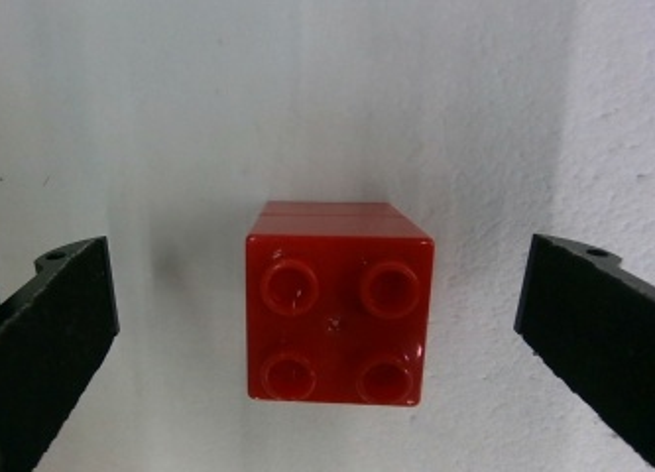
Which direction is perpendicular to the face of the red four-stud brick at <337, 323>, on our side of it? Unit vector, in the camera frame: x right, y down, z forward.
x=0.06, y=0.16, z=-0.99
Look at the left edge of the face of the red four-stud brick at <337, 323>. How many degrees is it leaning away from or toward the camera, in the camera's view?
toward by 5°
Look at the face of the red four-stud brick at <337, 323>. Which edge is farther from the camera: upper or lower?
lower
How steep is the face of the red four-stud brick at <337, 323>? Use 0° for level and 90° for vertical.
4°
